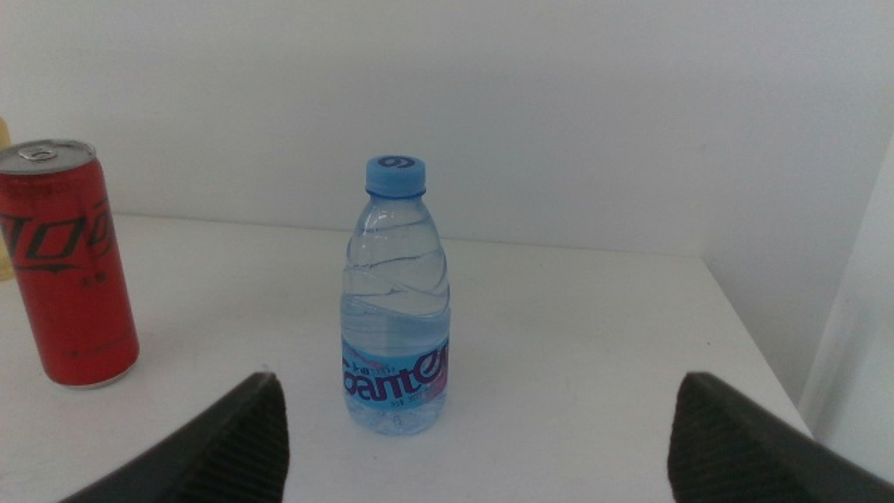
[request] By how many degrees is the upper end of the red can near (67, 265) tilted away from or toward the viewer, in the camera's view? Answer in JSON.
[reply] {"direction": "toward", "degrees": 28}
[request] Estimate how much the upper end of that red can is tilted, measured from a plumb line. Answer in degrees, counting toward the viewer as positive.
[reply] 3
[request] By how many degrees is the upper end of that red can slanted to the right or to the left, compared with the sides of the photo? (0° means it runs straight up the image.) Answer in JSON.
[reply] {"direction": "left", "degrees": 13}
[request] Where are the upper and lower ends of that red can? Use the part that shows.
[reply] (39, 141) and (95, 386)
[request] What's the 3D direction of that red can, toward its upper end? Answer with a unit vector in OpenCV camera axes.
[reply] x=0.08, y=-0.88, z=-0.47
